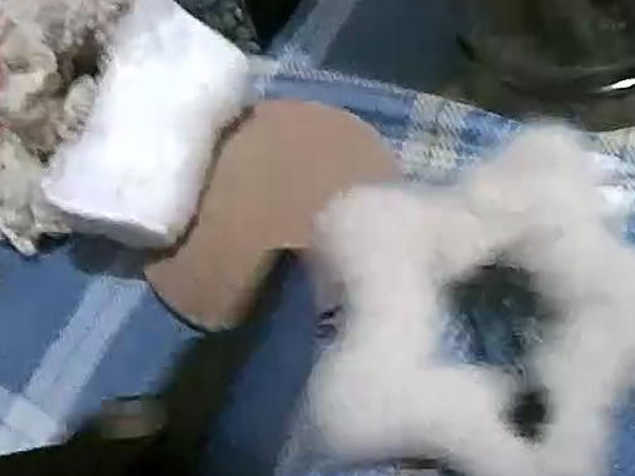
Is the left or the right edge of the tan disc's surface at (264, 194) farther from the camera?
The left edge.

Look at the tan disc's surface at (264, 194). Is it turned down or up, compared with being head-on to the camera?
Up.

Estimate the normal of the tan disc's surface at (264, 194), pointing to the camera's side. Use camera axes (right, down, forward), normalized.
(-0.30, -0.56, -0.77)

